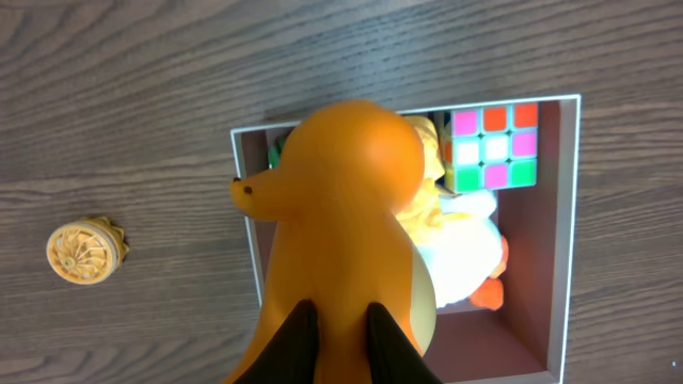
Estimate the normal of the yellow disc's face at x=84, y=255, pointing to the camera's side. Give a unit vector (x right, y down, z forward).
x=0.06, y=0.21, z=-0.98

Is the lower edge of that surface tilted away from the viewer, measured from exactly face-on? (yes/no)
Yes

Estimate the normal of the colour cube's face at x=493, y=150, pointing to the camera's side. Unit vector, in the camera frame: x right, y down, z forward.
x=0.00, y=0.23, z=-0.97

